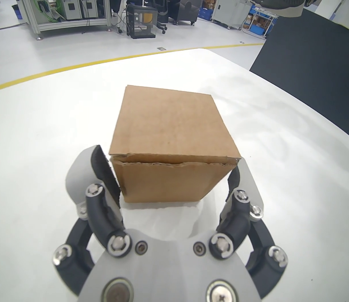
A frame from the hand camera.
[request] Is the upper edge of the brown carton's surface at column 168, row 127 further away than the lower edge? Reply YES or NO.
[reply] YES
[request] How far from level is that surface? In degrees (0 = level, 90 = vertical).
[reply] 5°
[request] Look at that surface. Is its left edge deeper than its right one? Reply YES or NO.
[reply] NO
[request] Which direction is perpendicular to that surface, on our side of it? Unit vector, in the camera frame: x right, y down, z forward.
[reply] x=0.16, y=-0.66, z=-0.74
